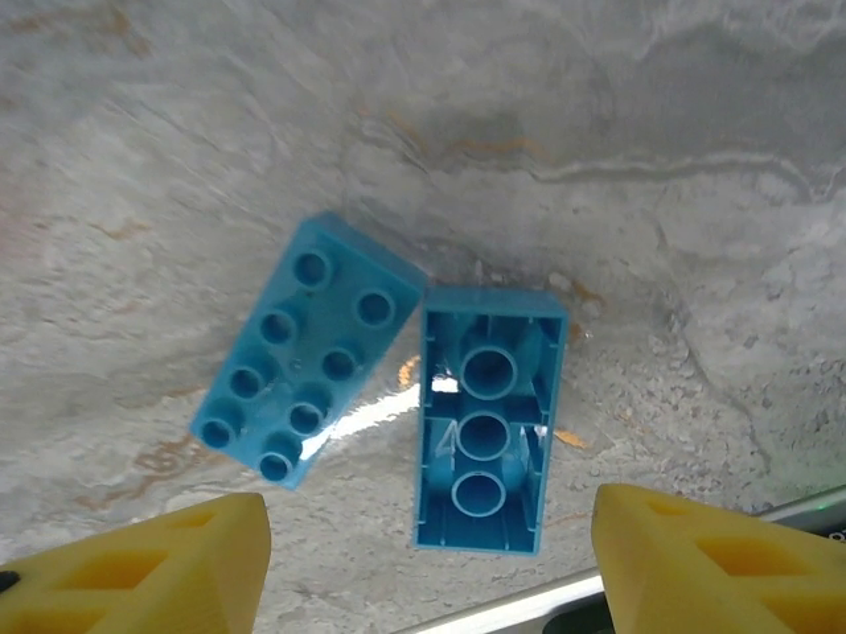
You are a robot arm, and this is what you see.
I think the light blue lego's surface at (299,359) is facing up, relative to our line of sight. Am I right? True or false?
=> False
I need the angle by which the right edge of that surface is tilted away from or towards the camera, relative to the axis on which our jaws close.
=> Towards by 4°
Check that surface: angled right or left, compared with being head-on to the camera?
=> Left
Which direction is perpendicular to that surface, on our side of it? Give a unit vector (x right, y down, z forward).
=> [-0.08, 0.30, -0.95]
